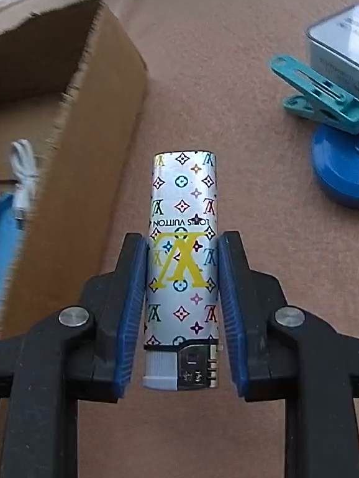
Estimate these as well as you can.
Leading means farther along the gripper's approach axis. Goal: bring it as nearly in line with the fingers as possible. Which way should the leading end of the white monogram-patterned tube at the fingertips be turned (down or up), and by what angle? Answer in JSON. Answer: {"turn": "down", "degrees": 45}
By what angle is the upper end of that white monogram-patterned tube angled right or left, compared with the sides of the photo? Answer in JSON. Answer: {"direction": "right", "degrees": 2}
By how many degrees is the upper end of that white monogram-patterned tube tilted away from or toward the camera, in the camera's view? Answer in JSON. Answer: {"direction": "away", "degrees": 12}
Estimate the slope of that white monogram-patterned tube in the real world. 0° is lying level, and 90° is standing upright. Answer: 5°
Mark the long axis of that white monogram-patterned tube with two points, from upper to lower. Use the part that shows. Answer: (185, 150) and (179, 390)
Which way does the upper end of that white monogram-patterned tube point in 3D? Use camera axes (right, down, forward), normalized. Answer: x=0.03, y=-0.96, z=0.27
